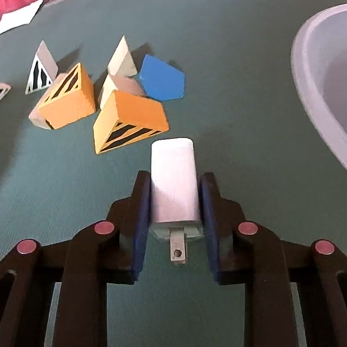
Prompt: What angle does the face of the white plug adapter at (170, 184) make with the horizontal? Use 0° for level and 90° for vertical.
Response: 5 degrees

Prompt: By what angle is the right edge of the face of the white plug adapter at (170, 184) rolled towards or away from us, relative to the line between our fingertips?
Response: 8 degrees towards

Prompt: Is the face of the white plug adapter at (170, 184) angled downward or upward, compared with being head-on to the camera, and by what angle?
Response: 23 degrees up

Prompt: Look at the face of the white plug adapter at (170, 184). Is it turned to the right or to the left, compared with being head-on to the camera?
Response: left

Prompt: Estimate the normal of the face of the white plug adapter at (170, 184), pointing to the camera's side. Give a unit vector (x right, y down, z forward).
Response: [-0.14, -0.43, -0.89]

